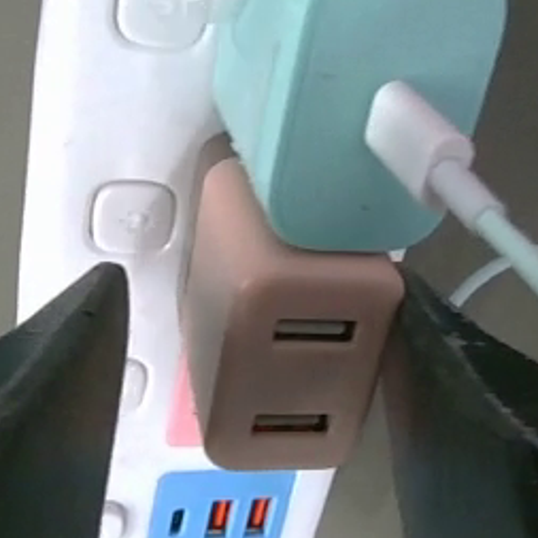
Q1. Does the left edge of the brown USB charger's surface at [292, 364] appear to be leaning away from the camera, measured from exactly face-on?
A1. no

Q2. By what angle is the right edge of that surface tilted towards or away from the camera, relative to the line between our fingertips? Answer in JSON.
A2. {"direction": "away", "degrees": 8}

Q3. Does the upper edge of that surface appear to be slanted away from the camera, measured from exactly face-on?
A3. no

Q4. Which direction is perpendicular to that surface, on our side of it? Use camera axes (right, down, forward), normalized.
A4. [0.15, 0.52, -0.84]

